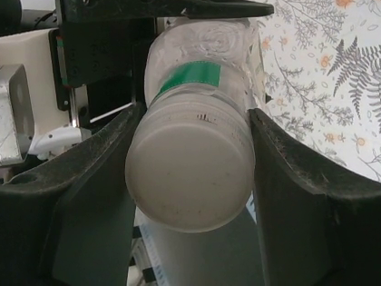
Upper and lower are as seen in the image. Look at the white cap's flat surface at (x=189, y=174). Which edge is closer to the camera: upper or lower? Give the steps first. Normal (right, down, forward): x=-0.16, y=0.40, z=-0.90
Result: Upper.
